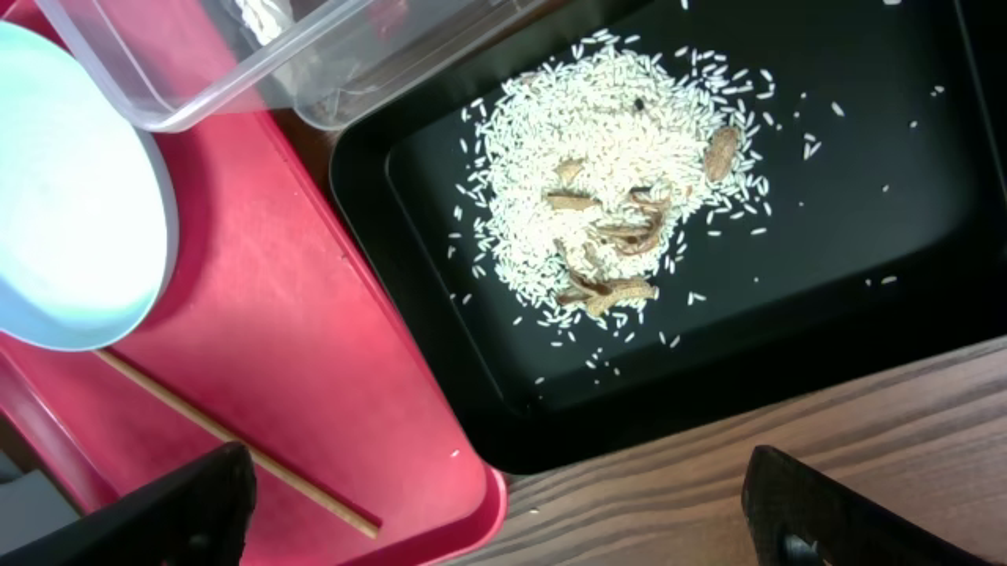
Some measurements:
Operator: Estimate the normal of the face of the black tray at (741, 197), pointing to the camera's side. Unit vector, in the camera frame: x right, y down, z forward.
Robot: x=-0.17, y=0.30, z=-0.94
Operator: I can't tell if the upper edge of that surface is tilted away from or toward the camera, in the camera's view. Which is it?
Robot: toward the camera
